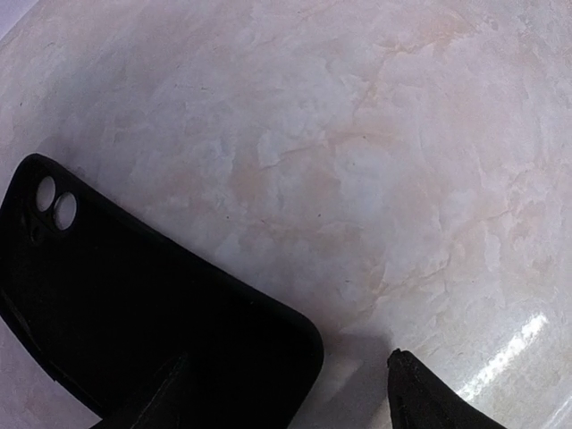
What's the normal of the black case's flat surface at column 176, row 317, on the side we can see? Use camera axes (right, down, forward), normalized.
[-0.02, -0.12, -0.99]
